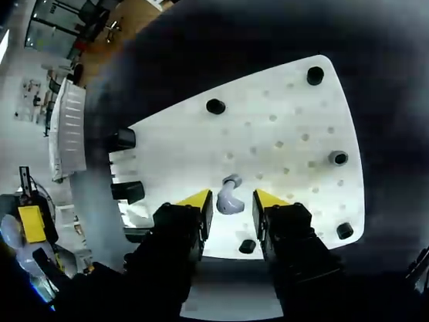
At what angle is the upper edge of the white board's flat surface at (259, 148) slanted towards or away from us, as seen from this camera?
Towards by 2 deg
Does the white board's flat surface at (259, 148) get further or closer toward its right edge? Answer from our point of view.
Closer
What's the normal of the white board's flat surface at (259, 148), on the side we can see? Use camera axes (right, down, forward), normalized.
x=-0.45, y=0.10, z=-0.89
